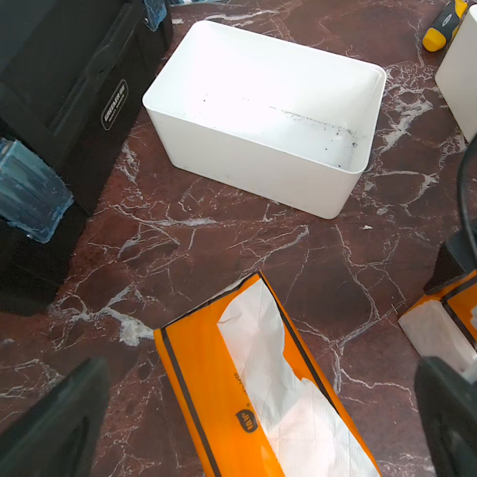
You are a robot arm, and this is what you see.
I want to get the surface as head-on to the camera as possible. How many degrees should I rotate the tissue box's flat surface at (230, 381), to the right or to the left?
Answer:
turn it 12° to the right
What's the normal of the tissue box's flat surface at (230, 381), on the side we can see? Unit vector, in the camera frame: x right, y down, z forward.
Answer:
[-0.19, -0.33, -0.93]
